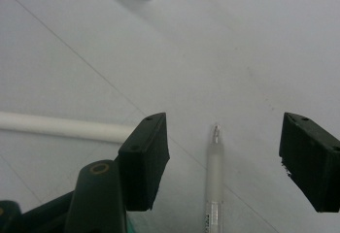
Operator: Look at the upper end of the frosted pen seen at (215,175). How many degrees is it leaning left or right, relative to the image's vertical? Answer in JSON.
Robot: {"direction": "right", "degrees": 2}
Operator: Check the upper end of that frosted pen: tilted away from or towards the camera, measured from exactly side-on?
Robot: away
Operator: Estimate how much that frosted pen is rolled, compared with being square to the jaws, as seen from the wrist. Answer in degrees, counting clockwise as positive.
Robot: 4
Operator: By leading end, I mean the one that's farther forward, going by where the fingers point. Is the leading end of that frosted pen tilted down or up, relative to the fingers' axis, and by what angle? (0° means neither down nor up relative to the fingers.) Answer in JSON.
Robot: {"direction": "up", "degrees": 48}
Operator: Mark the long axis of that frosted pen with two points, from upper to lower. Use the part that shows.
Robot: (216,124) and (213,232)
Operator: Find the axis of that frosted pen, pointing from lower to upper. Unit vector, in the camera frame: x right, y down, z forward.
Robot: (0.12, -0.90, 0.41)
